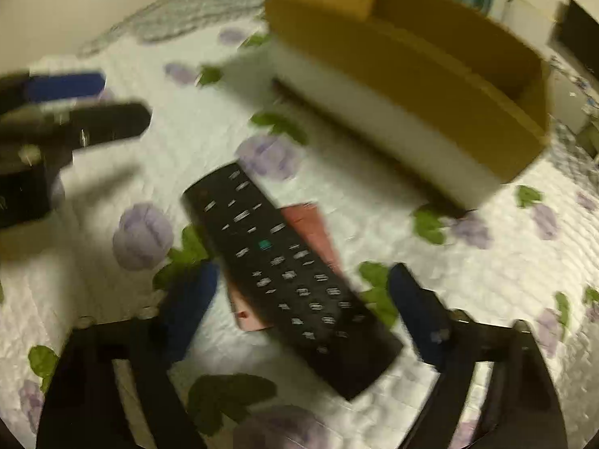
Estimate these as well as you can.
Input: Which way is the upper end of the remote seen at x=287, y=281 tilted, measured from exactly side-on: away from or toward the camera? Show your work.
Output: Ends: upper x=206, y=174; lower x=378, y=377
Axis, lower to upper (right, down, forward): [-0.64, -0.70, 0.32]
Result: away
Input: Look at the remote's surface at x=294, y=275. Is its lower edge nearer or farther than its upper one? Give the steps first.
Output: Normal (right, down, forward): [0.07, -0.47, -0.88]
Result: nearer
